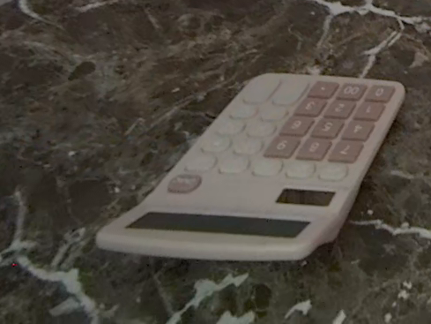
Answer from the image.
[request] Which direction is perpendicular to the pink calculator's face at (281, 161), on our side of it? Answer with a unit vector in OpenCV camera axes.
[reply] x=-0.21, y=-0.73, z=-0.65
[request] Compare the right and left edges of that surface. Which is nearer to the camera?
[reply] The right edge
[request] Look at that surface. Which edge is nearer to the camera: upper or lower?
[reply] The lower edge
